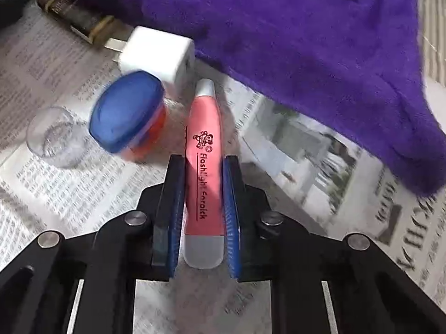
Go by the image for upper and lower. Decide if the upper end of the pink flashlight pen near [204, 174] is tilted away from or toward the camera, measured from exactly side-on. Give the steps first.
Ends: upper [205, 79]; lower [203, 269]
Axis, lower to upper (right, down, forward): [-0.02, -0.95, 0.31]
Result: Away from the camera.
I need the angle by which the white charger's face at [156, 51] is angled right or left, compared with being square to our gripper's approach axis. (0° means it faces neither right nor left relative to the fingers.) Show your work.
Normal (right, down, forward): [0.03, -0.21, -0.98]
Fingers: [-0.06, -0.50, 0.86]
Result: 3 degrees left.
